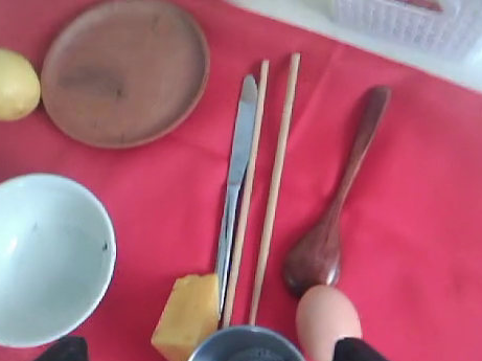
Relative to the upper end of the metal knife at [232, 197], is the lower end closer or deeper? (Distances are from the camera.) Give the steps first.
Ends: lower [215, 314]; upper [251, 75]
Axis, upper to lower (right, down, forward): [-0.14, 0.93, -0.35]
Result: closer
